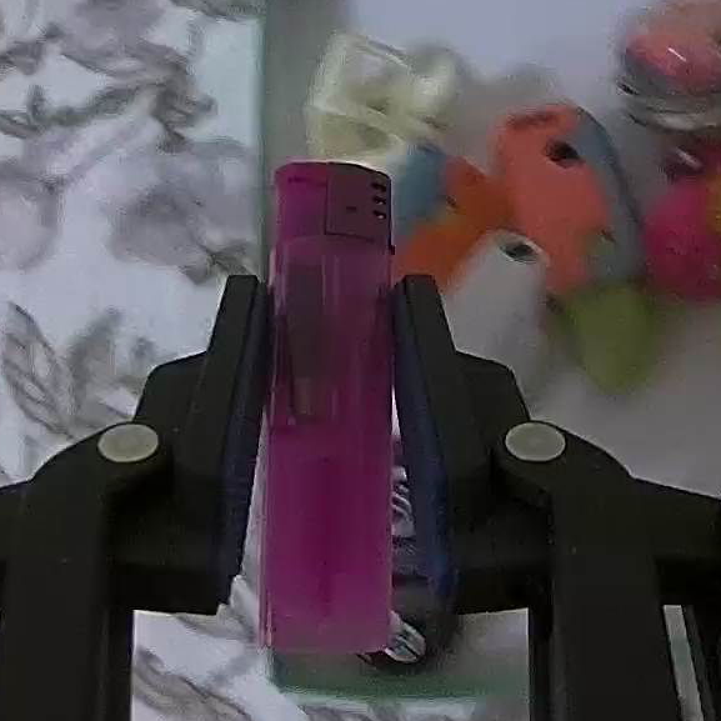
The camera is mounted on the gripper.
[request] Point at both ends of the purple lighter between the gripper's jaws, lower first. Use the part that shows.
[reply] (x=330, y=653) and (x=328, y=162)
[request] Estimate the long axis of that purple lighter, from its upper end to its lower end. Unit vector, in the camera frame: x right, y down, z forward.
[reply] [0.02, 0.98, -0.18]
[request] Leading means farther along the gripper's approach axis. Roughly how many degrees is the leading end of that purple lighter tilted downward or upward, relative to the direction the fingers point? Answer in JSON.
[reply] {"direction": "up", "degrees": 45}
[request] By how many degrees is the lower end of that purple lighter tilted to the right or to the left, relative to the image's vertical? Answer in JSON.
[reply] {"direction": "none", "degrees": 0}
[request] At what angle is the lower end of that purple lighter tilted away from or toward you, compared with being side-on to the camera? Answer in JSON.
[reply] {"direction": "toward", "degrees": 7}
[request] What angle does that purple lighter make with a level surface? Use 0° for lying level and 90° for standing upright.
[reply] 7 degrees
